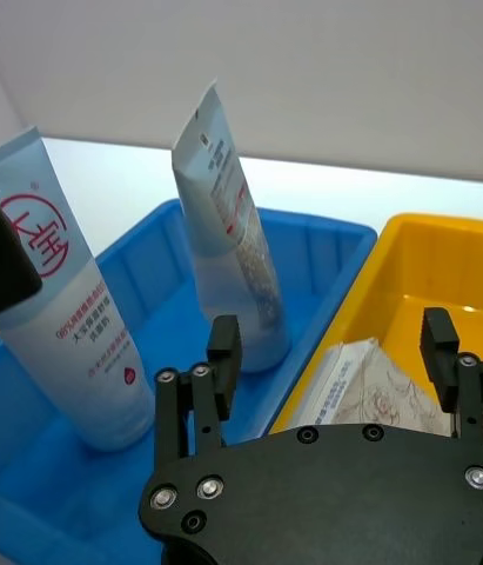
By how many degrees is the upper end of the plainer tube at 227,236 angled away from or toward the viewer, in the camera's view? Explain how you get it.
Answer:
Ends: upper 181,92; lower 270,368
Axis, lower to upper (right, down, forward): [-0.23, -0.71, -0.66]
Result: Toward the viewer by 39°.
